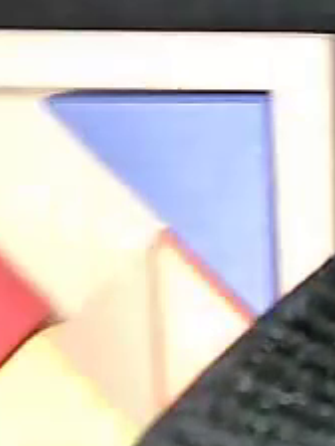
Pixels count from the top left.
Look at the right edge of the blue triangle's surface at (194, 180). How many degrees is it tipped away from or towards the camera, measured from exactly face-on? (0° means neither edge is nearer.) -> 27° towards
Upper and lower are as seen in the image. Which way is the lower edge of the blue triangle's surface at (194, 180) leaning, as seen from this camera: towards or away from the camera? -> away
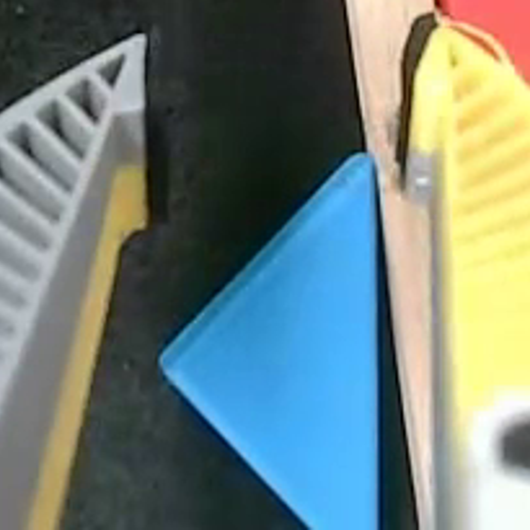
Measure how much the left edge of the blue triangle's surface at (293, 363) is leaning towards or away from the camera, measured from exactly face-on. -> 3° towards
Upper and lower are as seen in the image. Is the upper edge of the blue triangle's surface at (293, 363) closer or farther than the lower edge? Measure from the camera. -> closer
